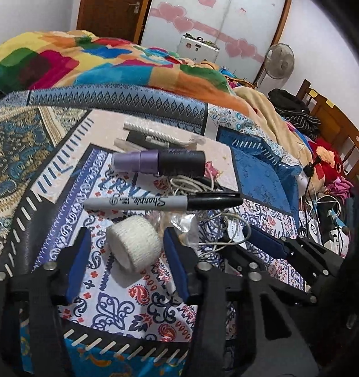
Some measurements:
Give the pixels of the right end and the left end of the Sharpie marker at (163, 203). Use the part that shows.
(243, 200) and (83, 204)
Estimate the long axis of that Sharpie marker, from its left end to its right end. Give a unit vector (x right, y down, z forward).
(1.00, -0.03, 0.09)
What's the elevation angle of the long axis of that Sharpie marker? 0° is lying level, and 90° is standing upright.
20°
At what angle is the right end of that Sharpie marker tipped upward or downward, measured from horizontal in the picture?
2° up
